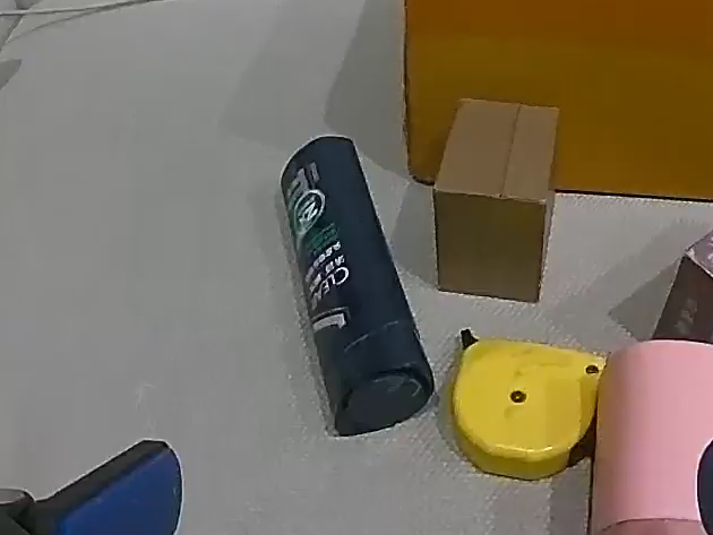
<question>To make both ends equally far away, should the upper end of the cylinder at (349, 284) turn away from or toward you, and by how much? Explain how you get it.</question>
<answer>Ends: upper (311, 139); lower (388, 427)
Axis, lower to upper (right, down, forward): (-0.20, -0.74, 0.64)
Result: Turn it toward me by 41 deg</answer>
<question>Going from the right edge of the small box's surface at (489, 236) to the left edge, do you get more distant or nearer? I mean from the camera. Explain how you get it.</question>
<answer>Normal (right, down, forward): (-0.26, 0.70, -0.66)
Result: More distant</answer>
